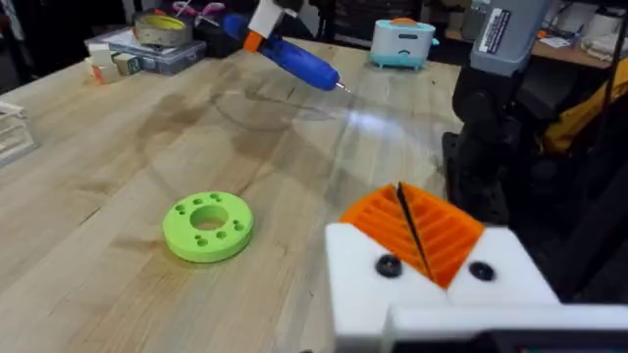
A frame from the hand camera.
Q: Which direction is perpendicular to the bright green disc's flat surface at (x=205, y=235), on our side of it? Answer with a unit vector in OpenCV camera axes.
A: [0.09, -0.79, -0.61]
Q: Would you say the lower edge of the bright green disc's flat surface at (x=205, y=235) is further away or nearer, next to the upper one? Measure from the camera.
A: Nearer
